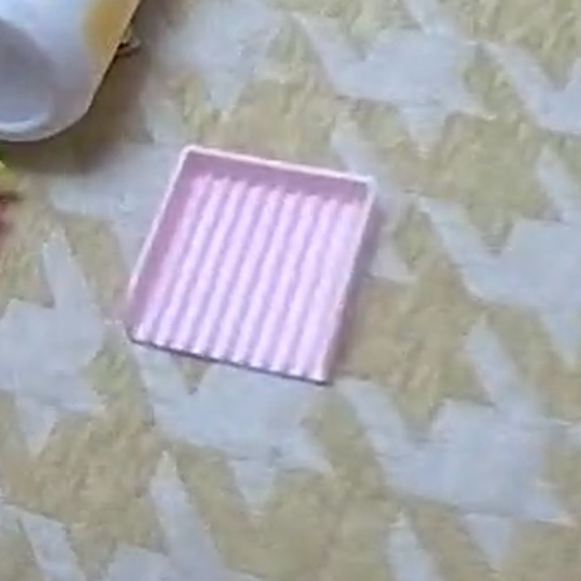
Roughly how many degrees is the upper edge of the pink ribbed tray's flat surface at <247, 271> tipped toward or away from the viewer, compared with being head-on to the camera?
away from the viewer by 29°
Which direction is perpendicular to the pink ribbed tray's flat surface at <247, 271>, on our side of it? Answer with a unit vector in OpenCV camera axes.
x=-0.08, y=-0.47, z=-0.88
